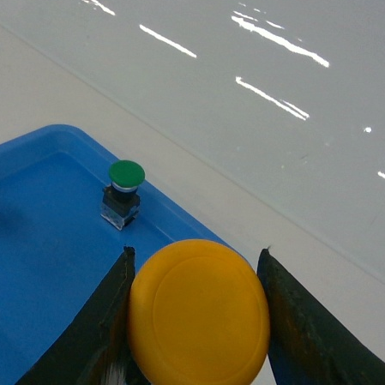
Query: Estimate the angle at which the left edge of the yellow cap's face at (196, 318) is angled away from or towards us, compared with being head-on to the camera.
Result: 15 degrees towards
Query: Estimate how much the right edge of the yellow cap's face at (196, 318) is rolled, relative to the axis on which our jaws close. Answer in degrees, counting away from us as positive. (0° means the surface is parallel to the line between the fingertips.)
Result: 10
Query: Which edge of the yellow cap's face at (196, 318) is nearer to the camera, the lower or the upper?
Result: lower
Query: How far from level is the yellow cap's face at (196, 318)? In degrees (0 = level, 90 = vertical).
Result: 18 degrees
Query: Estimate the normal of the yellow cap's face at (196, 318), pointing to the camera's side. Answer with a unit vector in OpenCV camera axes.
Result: (0.25, -0.46, -0.85)
